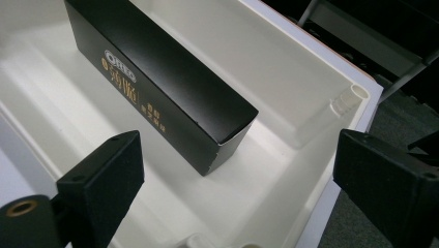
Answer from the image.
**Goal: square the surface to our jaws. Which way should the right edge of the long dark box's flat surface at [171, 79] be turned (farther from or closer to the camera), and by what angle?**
turn it 15° closer to the camera

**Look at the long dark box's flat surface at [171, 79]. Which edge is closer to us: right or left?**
left

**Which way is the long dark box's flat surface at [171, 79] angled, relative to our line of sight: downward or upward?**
up

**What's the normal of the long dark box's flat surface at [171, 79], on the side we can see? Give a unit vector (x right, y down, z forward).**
[0.27, -0.55, -0.79]

